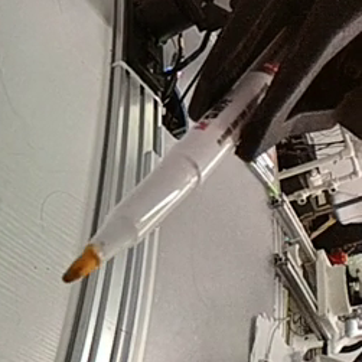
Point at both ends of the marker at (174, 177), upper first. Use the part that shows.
(271, 59) and (67, 284)
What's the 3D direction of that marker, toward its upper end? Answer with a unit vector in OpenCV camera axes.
[0.55, -0.58, 0.60]
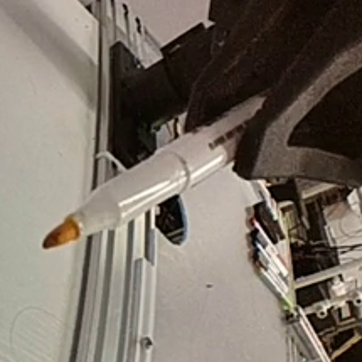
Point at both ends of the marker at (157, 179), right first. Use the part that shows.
(268, 105) and (44, 247)
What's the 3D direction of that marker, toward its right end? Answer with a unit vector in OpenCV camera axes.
[0.63, -0.40, 0.67]
